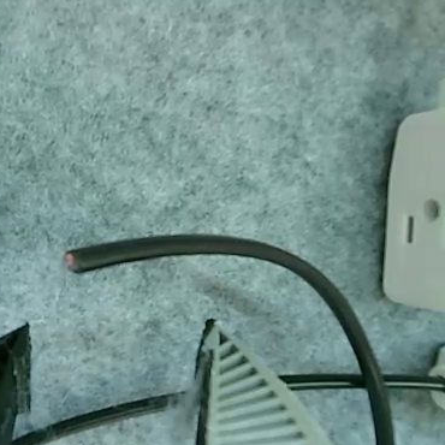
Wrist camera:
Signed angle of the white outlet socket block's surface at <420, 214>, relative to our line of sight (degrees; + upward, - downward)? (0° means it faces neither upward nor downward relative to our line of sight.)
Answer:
0
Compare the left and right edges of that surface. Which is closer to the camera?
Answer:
right
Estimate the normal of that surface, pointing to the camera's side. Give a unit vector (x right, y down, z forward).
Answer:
x=-0.89, y=0.01, z=-0.45
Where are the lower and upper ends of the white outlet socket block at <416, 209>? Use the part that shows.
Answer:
<411, 308> and <420, 107>
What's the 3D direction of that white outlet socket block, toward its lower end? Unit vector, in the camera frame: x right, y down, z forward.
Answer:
x=0.00, y=1.00, z=0.03
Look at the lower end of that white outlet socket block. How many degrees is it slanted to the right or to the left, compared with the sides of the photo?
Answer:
2 degrees left
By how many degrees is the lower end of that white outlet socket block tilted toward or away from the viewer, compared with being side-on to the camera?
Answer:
1 degree away
